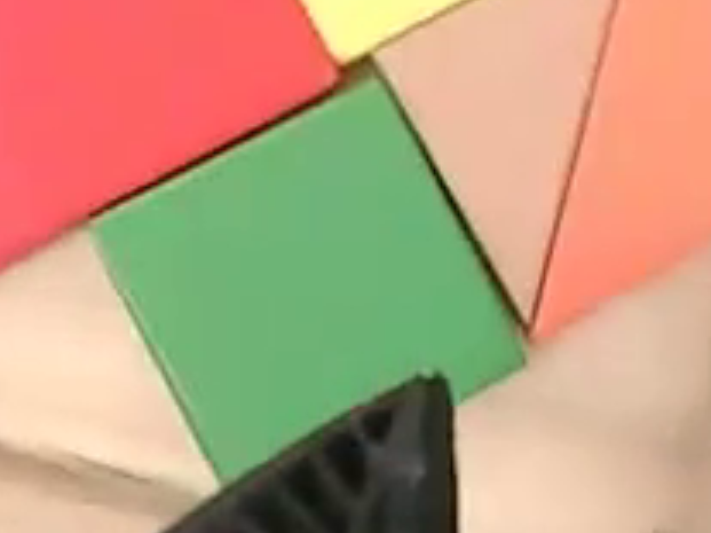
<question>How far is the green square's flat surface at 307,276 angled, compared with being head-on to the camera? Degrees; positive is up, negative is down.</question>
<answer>3</answer>
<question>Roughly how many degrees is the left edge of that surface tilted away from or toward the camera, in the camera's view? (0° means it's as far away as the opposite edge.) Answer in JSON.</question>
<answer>{"direction": "away", "degrees": 3}</answer>
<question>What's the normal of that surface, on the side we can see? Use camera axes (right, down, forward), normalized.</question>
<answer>(-0.02, -0.05, -1.00)</answer>
